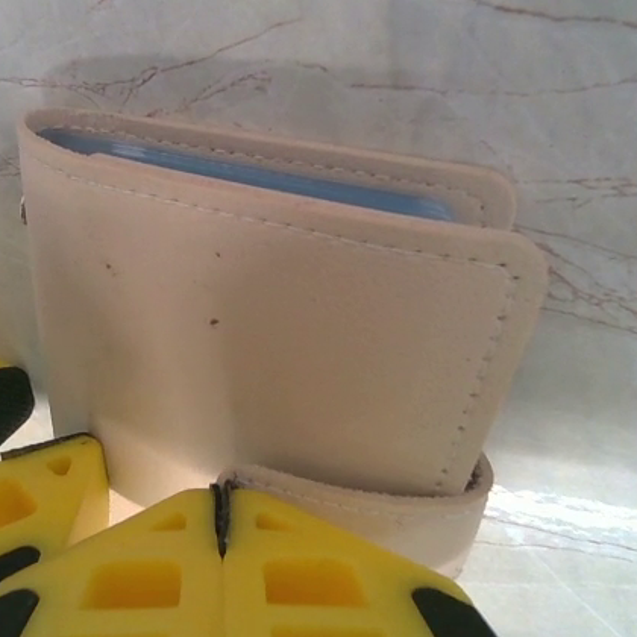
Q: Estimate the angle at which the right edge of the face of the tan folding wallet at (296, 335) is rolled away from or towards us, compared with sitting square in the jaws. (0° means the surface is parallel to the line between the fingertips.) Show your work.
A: Normal (right, down, forward): [-0.28, 0.43, -0.86]
Line between the fingertips: [0.99, -0.02, 0.16]
Result: 25° towards us.
